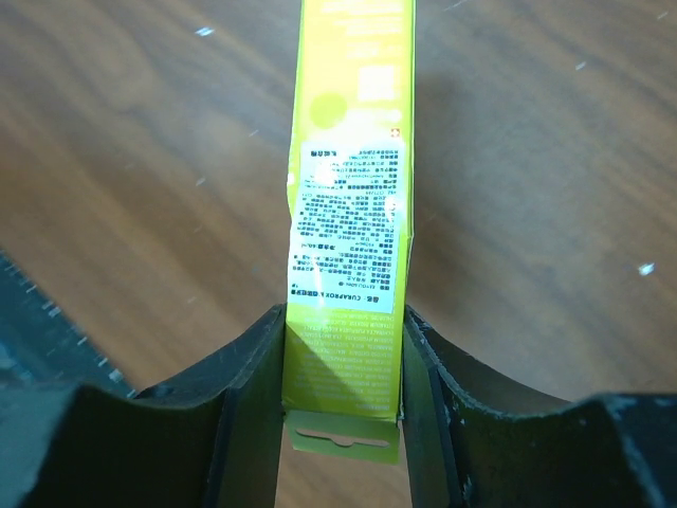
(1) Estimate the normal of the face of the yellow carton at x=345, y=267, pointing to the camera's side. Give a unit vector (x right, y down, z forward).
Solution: [-0.18, -0.19, -0.96]
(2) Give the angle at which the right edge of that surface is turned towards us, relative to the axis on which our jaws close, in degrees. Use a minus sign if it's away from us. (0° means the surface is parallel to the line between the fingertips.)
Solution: 9
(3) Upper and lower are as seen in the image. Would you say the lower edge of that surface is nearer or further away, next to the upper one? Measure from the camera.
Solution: Nearer
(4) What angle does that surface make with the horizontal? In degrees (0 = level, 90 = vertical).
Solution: 20°
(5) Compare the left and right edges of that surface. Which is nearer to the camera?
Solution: Right
